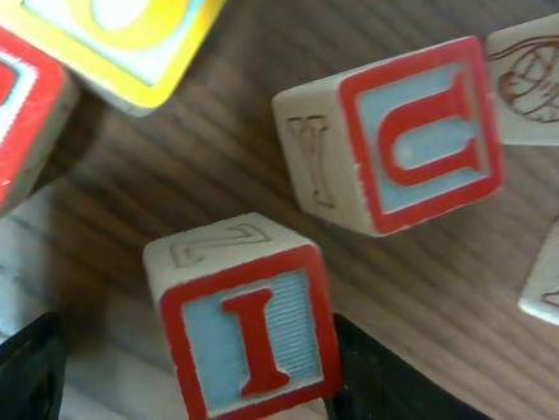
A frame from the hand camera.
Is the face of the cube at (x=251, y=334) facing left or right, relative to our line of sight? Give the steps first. Normal (right, down, forward): [0.32, 0.11, -0.94]
Result: right
